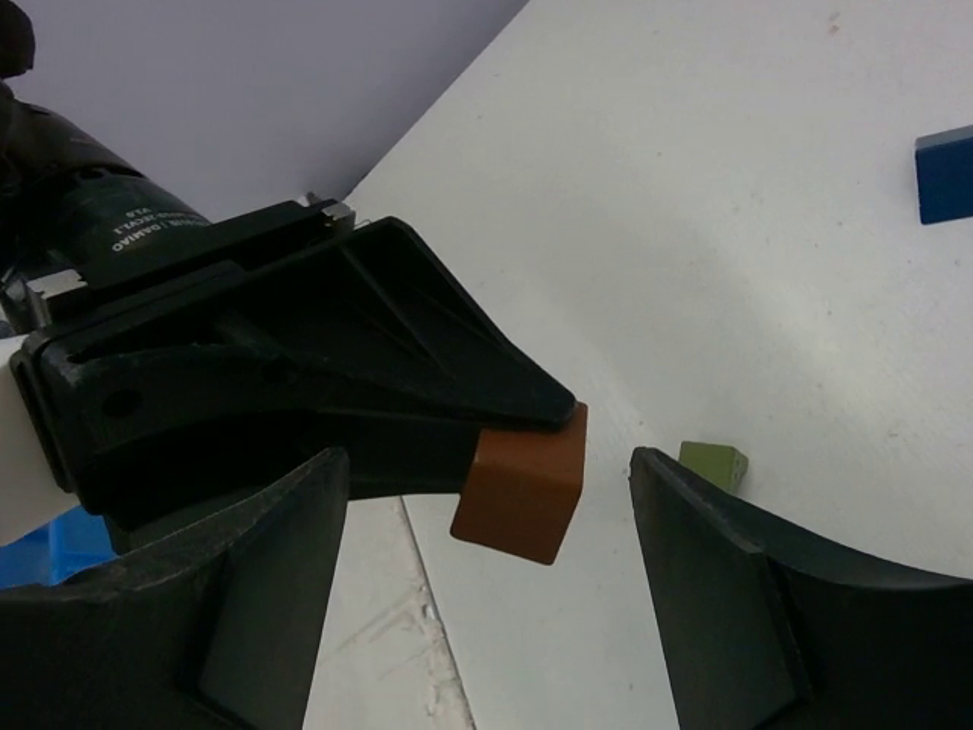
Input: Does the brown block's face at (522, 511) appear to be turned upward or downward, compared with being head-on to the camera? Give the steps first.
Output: Normal (right, down, forward): [-0.16, 0.45, -0.88]
Result: down
